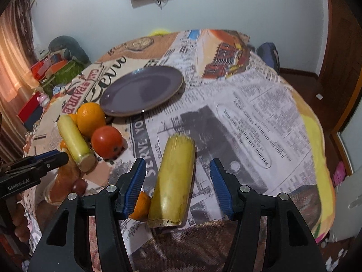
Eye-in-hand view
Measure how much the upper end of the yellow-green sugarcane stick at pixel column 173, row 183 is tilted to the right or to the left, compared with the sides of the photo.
13 degrees right.
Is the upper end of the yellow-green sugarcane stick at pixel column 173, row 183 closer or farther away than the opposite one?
Farther away.
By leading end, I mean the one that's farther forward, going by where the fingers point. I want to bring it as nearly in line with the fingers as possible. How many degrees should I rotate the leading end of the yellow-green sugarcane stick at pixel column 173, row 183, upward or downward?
Turn it 35 degrees down.
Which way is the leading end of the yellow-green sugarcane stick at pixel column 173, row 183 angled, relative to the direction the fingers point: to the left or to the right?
Right.
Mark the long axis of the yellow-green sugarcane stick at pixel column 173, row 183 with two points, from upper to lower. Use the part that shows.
column 184, row 135 and column 163, row 230
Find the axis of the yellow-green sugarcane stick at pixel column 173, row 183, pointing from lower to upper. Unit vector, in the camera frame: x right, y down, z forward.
(0.18, -0.79, 0.59)
